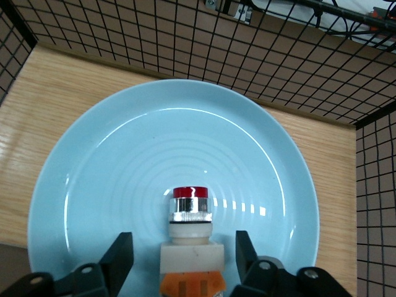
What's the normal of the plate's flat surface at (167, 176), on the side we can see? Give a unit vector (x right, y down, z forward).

x=0.18, y=-0.27, z=-0.95

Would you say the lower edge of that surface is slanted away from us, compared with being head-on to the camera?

No

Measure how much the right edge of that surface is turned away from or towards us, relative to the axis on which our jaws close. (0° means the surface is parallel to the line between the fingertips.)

11 degrees away from us

